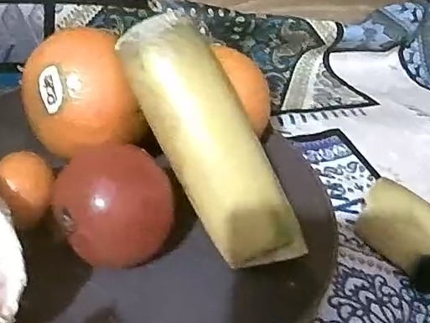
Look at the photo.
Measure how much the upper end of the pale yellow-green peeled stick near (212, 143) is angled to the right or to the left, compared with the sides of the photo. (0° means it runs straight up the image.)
To the left by 28 deg.

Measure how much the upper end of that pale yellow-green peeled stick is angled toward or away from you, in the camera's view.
Away from me by 5 deg.

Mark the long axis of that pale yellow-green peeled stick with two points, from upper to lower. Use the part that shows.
(144, 20) and (276, 268)

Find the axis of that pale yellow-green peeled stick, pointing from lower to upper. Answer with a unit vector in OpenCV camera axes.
(-0.46, -0.88, 0.05)

